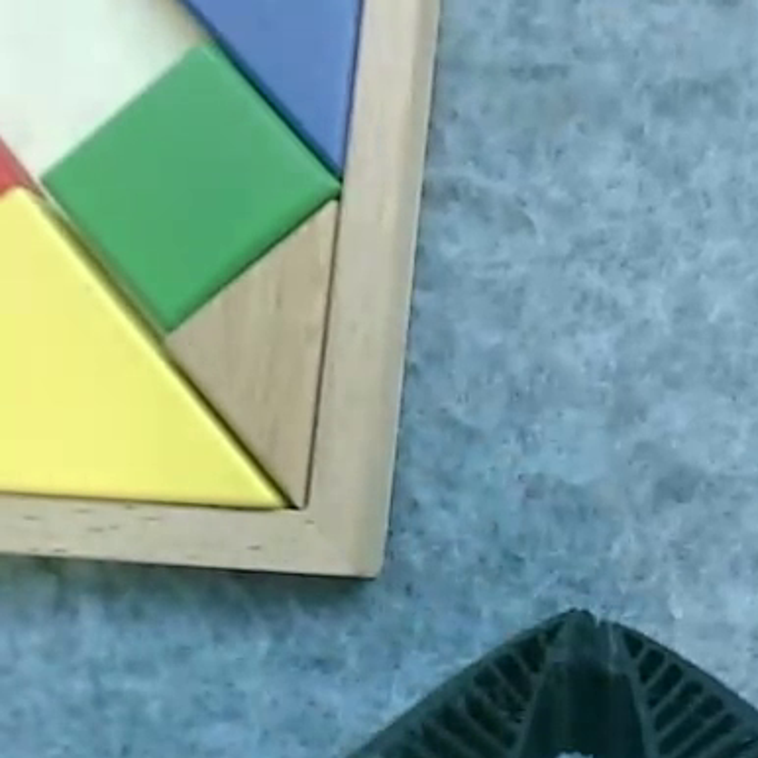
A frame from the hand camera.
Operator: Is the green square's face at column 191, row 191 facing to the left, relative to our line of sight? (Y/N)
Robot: Y
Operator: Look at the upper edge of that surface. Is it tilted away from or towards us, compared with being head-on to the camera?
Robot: Away from us.
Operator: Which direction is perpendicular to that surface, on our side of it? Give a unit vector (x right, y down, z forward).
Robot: [-0.32, -0.22, -0.92]
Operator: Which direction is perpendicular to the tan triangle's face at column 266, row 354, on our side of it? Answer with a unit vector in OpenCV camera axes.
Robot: [-0.30, -0.21, -0.93]
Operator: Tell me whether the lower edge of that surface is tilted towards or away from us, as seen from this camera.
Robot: Towards us.
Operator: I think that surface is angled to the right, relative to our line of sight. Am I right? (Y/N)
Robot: N
